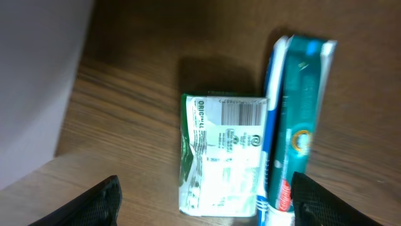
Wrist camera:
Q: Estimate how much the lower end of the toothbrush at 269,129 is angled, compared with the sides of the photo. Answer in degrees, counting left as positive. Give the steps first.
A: Ends: lower 258,225; upper 278,36
Result: 6
